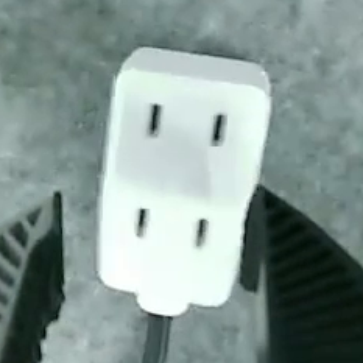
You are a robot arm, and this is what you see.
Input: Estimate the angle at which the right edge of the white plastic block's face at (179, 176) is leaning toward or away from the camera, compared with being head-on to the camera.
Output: 7 degrees toward.
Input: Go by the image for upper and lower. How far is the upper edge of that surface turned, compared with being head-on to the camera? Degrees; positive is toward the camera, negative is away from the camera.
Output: 22
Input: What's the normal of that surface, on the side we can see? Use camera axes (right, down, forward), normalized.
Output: (-0.11, 0.38, -0.92)
